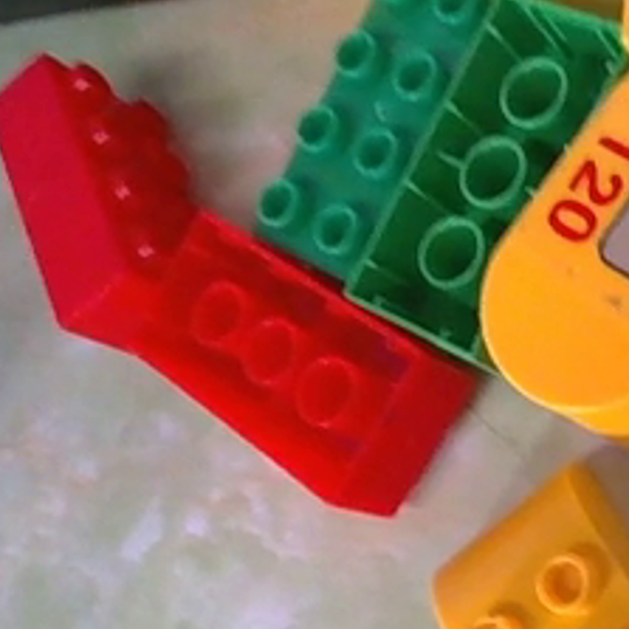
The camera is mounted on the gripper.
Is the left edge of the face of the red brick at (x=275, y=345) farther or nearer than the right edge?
farther

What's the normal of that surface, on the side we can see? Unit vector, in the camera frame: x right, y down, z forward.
[-0.55, -0.30, -0.78]

